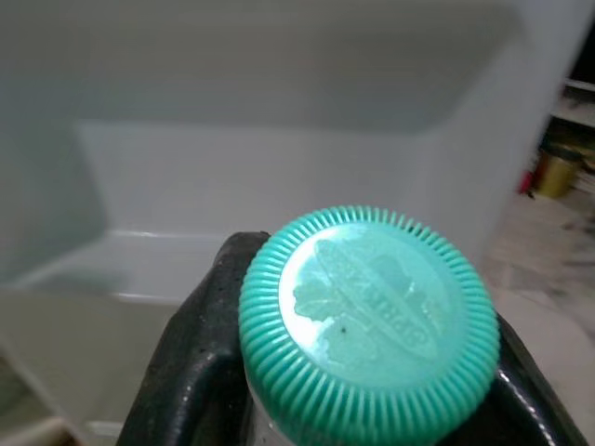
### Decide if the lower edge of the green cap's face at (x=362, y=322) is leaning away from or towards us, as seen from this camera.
Towards.

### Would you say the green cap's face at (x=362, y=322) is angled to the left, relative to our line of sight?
No.

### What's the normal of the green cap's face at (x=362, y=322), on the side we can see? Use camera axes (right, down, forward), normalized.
(0.10, -0.44, -0.89)

